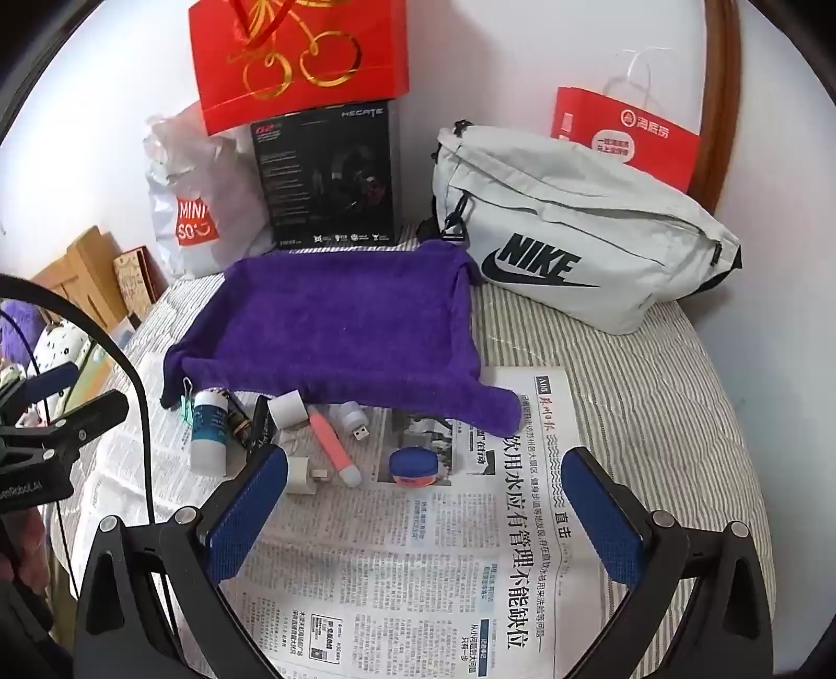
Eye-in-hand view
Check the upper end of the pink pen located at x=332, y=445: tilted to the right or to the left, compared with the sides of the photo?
left
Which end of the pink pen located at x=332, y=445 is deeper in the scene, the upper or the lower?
upper
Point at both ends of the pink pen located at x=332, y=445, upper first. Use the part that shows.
x=309, y=404 and x=357, y=485
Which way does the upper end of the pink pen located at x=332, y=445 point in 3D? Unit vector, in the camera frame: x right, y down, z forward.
(-0.58, -0.57, 0.59)
